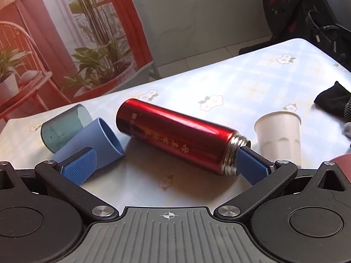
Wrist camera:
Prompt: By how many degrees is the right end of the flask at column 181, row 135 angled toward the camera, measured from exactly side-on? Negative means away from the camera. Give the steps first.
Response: Ends: right column 244, row 161; left column 118, row 108
Axis, left to right (right, down, forward): [0.79, 0.33, -0.51]
Result: 32

